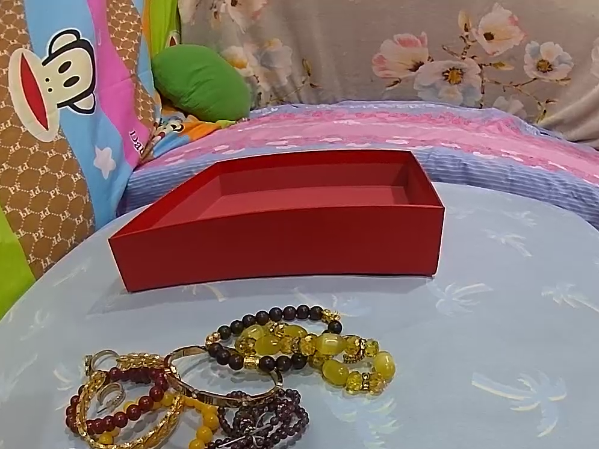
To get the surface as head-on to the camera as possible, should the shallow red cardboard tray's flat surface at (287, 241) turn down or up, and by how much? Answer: turn it up by 27 degrees
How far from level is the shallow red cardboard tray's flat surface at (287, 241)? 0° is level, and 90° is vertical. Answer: 88 degrees
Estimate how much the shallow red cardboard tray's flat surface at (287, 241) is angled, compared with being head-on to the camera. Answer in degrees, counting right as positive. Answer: -10
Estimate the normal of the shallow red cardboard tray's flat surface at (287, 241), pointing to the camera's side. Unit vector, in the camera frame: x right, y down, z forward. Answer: x=-0.13, y=0.40, z=-0.91
